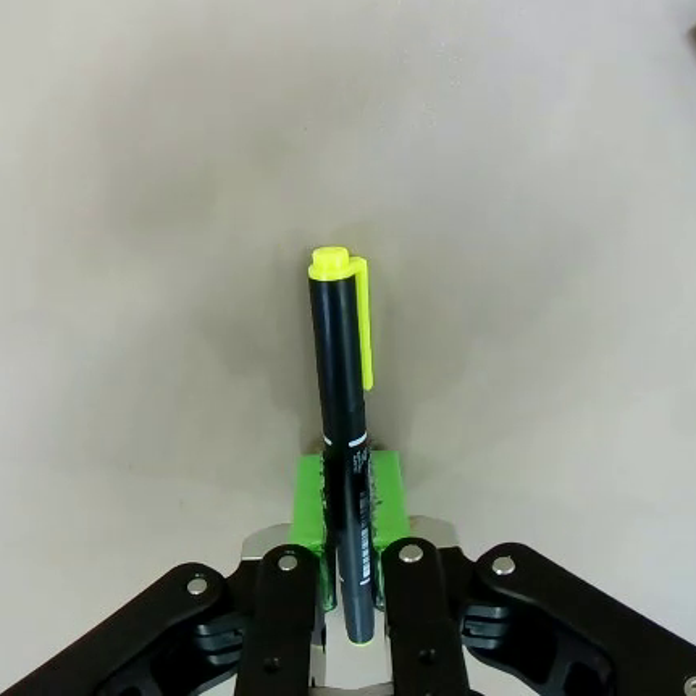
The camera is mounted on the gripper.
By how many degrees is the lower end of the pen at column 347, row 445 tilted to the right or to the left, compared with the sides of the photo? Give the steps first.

Ends: lower column 356, row 643; upper column 335, row 246
Result: 3° to the right

